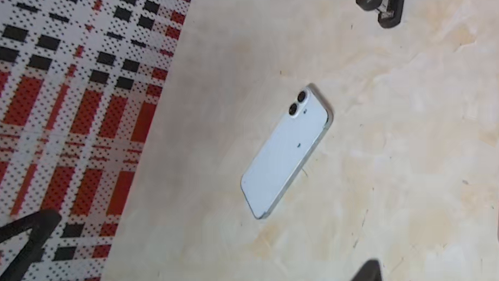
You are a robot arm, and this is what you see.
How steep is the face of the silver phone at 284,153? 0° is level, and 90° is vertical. 1 degree.
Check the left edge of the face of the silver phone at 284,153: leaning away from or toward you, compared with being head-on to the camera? Away.
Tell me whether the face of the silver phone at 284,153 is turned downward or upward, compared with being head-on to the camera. Up.
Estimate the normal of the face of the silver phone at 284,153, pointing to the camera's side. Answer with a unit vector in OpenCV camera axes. [-0.83, -0.19, -0.52]
